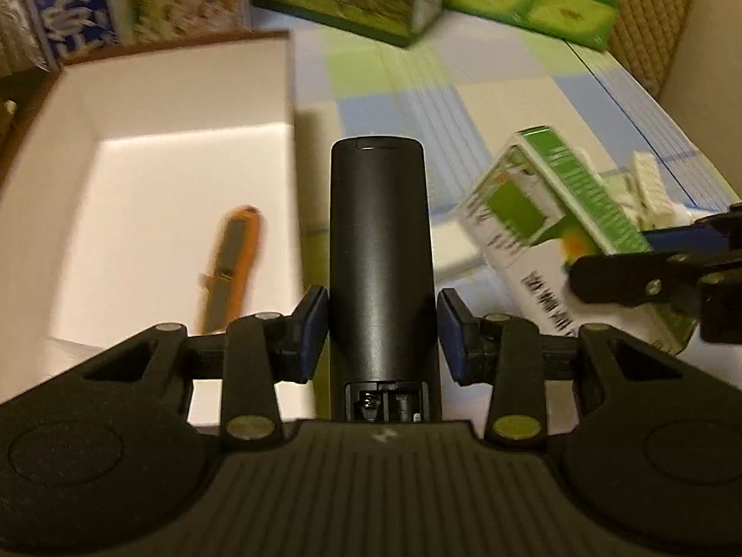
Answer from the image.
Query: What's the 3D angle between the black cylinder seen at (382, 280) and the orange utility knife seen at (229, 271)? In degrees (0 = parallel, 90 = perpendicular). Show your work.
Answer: Ends: upper (372, 135); lower (393, 423)
Axis, lower to upper (right, down, forward): x=-0.06, y=-0.95, z=0.30
Other ends: upper (249, 205); lower (210, 337)
Other axis, lower to upper: x=0.09, y=-0.87, z=0.48
Result: 14°.
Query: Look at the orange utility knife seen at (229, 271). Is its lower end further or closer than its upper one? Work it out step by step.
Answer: Ends: lower (210, 337); upper (249, 205)
Axis, upper to lower (right, down, forward): x=-0.09, y=0.87, z=-0.48
Result: Closer.
